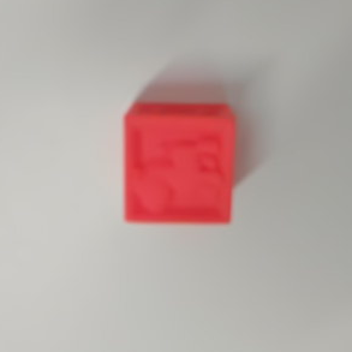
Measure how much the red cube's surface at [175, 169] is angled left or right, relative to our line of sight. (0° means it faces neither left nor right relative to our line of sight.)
Right by 1°
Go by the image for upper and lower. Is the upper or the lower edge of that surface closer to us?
Upper
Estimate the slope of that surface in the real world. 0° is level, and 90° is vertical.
4°
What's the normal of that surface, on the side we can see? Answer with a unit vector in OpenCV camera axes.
(0.01, 0.16, -0.99)
